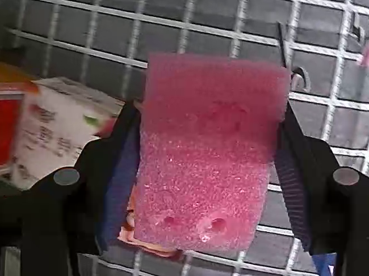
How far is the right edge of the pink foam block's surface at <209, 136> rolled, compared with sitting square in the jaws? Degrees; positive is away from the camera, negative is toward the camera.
-8
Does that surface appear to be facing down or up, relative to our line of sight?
Down.
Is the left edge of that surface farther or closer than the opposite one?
Farther.
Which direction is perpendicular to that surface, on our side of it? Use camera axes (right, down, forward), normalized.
(-0.21, 0.32, -0.92)
